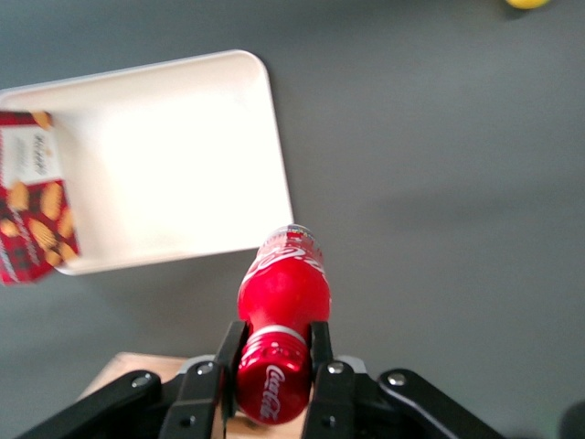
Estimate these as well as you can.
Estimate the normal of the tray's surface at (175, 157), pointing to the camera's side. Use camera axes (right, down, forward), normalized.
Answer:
[-0.02, 0.25, -0.97]
